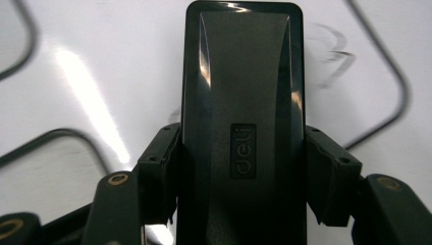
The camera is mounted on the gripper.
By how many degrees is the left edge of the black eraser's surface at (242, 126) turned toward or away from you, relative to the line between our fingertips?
Away from me by 1°

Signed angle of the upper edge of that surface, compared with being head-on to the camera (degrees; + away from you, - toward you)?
6

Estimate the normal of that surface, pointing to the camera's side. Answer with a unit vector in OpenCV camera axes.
x=-0.01, y=-0.12, z=-0.99

